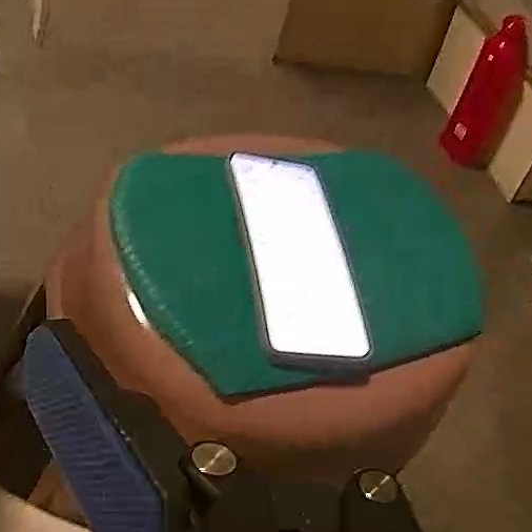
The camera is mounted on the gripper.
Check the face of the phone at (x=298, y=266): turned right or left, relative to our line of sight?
Right.
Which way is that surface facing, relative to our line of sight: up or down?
Up.
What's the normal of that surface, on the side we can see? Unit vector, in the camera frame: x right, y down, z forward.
(0.41, -0.64, -0.65)
